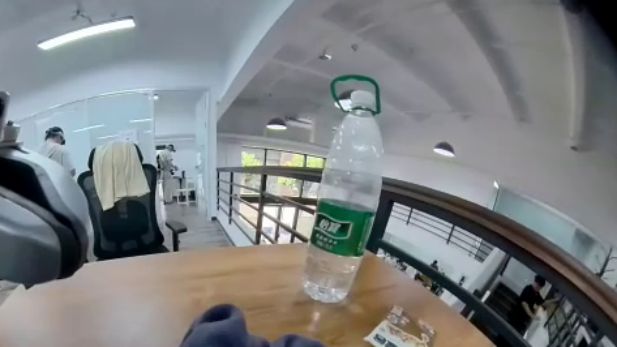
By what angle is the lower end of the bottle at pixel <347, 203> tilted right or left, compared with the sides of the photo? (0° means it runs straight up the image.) 11° left
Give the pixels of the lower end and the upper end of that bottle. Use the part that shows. <321, 301> and <363, 90>
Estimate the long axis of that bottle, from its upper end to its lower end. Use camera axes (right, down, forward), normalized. x=-0.14, y=0.98, z=-0.10
